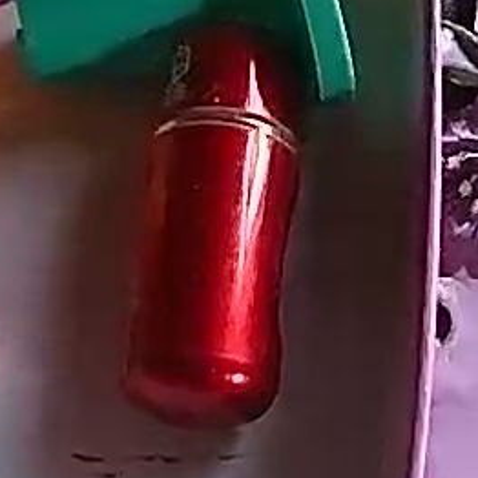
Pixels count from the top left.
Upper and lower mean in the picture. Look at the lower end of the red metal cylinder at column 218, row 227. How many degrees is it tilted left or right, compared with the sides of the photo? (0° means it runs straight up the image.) left by 7°
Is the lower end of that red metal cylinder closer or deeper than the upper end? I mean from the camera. closer
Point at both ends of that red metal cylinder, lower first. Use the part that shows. column 195, row 425 and column 241, row 28
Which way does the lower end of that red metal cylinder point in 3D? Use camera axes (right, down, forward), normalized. x=-0.09, y=0.90, z=-0.42
